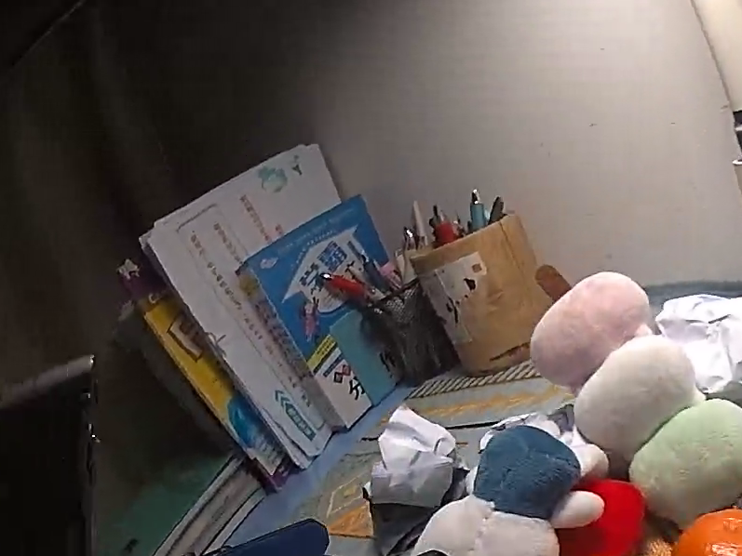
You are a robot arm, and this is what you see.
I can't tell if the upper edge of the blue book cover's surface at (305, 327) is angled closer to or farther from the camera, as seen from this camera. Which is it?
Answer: Farther from the camera.
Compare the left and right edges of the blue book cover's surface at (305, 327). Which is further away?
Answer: The right edge.
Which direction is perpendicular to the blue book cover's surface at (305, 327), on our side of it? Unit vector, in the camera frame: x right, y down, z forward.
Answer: x=0.56, y=-0.21, z=-0.80
